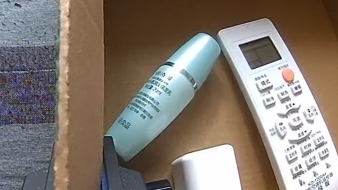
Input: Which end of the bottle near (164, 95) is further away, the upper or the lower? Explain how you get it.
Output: Ends: upper (211, 36); lower (114, 151)
Axis, lower to upper (right, down, forward): x=0.62, y=-0.73, z=0.29
Result: Upper.
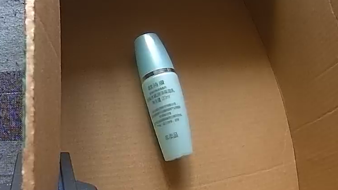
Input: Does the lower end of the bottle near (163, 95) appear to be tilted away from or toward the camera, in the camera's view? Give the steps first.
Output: Ends: lower (178, 158); upper (144, 34)
Axis, upper to lower (right, down, forward): x=0.27, y=0.94, z=-0.23
Result: Toward.
